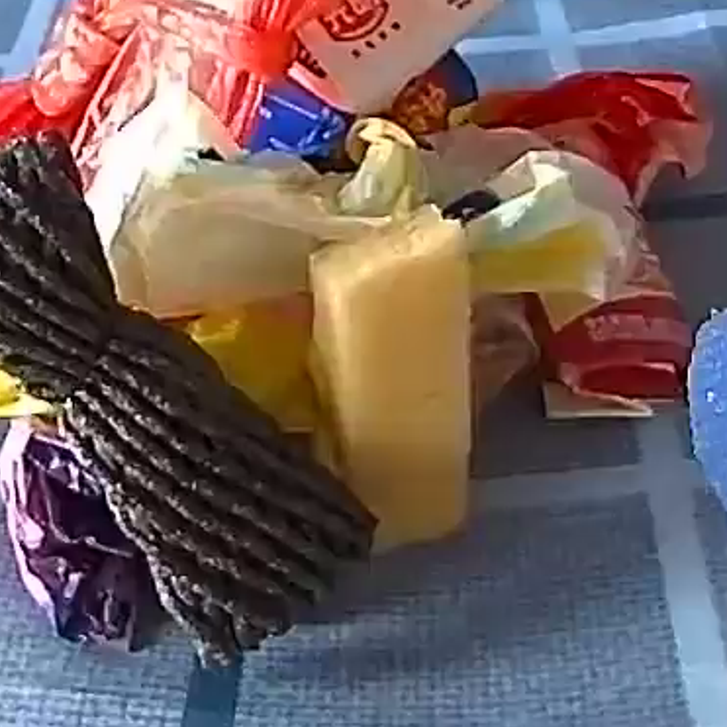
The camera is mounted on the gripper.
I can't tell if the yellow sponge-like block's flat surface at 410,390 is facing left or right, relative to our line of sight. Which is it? right
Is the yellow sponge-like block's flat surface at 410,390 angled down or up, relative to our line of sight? down
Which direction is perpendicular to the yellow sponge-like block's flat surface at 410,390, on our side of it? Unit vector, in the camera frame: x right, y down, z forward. x=0.31, y=0.61, z=-0.73
